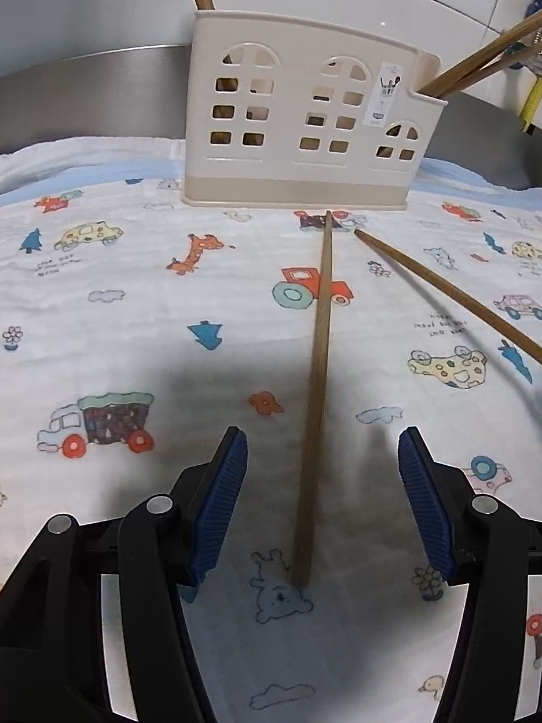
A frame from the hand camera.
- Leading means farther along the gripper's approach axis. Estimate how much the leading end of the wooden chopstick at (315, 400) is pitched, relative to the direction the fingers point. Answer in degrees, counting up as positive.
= 34
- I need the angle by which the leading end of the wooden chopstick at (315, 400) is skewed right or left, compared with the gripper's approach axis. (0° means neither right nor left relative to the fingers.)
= right by 4°
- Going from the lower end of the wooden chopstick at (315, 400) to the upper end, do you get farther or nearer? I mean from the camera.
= farther
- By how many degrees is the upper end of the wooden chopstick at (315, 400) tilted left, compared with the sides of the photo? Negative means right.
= -5
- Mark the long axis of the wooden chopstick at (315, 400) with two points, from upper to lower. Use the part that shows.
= (331, 211) and (301, 587)
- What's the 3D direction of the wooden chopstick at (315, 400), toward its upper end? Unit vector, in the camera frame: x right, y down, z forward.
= (0.15, -0.79, 0.59)
